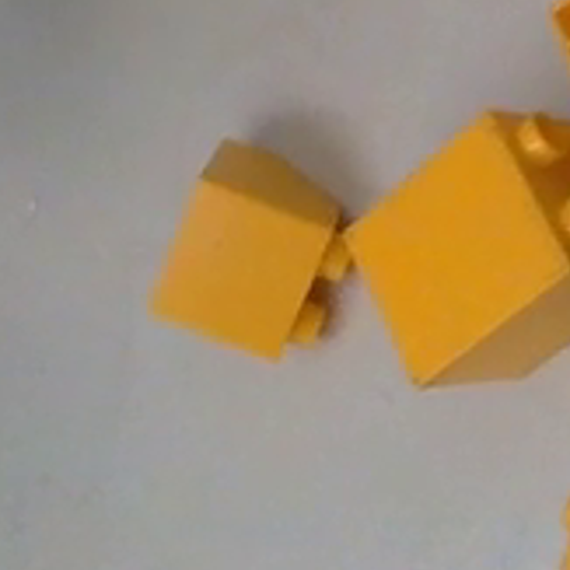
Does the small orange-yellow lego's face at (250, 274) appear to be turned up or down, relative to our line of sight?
down

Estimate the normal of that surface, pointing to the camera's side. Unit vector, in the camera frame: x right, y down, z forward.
[-0.13, 0.36, -0.92]

